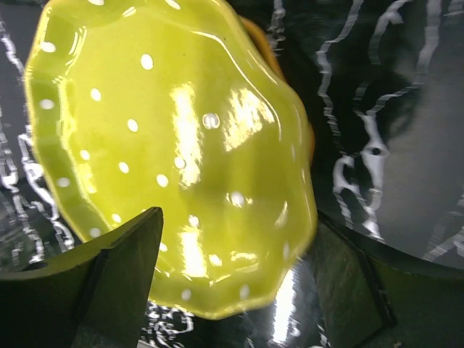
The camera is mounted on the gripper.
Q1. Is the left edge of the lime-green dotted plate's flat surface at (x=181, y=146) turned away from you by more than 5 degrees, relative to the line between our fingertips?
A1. Yep

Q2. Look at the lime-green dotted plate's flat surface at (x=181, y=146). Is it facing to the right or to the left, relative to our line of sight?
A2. Left

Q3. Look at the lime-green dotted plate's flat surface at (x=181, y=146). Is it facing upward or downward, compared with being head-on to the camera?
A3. Down

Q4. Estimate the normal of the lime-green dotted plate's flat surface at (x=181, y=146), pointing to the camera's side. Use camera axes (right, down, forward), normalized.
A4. (-0.46, 0.33, -0.82)

